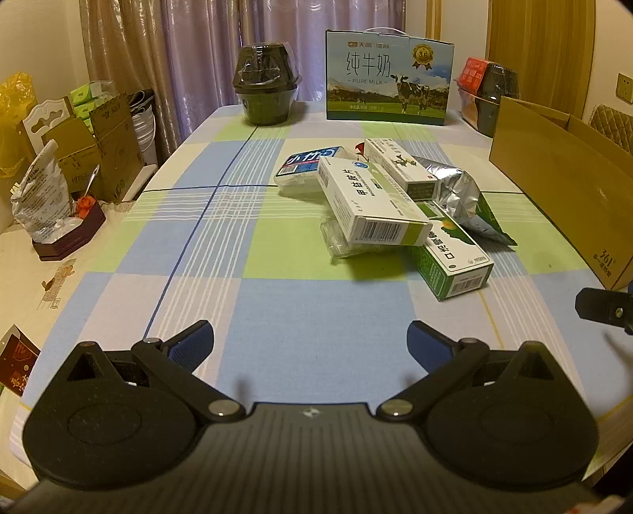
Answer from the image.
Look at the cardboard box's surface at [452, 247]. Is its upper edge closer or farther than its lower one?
Farther
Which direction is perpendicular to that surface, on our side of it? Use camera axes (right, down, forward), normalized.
[-0.01, -0.75, -0.66]
